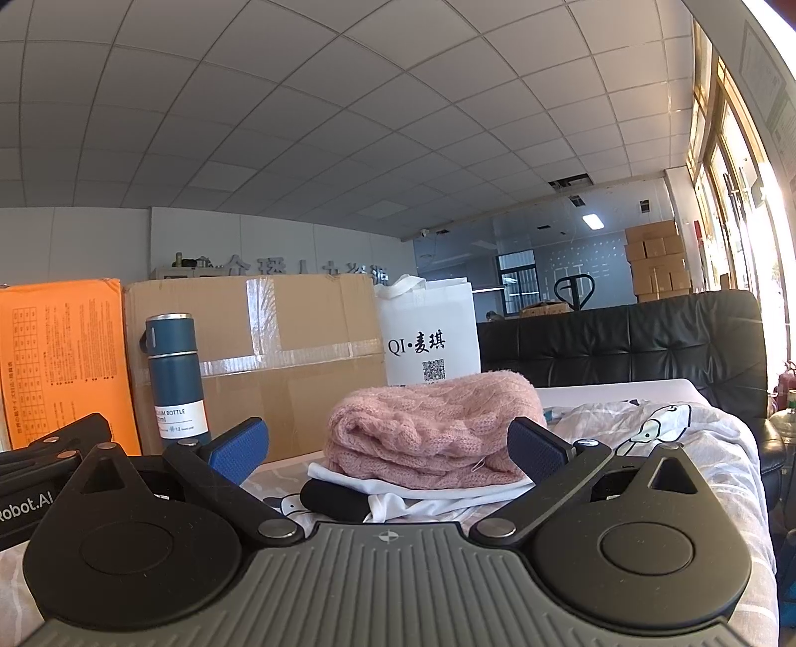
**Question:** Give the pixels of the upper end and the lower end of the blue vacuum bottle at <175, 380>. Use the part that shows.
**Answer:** <165, 313> and <190, 447>

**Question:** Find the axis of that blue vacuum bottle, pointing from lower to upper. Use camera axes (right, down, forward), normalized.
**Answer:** (-0.15, -0.99, -0.02)

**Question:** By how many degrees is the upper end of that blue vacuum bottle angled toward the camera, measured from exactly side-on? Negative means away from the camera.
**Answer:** 4

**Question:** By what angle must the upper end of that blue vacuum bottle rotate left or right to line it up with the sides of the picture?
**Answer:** Turn it 11° right

